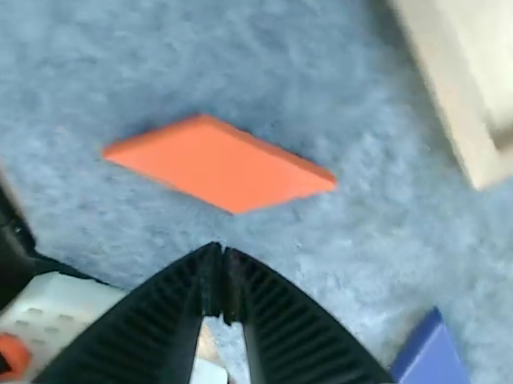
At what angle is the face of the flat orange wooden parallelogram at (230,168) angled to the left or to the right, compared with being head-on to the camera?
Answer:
6° left
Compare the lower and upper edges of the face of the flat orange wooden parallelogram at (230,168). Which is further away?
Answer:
lower
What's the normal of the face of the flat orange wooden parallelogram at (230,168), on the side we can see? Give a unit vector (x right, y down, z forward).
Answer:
[-0.04, 0.50, -0.87]
